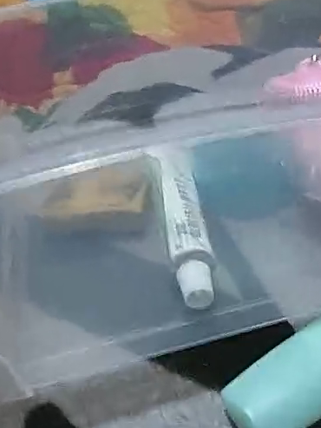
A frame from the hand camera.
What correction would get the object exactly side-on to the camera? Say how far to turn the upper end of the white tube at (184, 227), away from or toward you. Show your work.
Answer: Ends: upper (168, 144); lower (202, 309)
Axis, lower to upper (right, down, forward): [-0.19, -0.76, -0.62]
Result: Turn it away from me by 42°
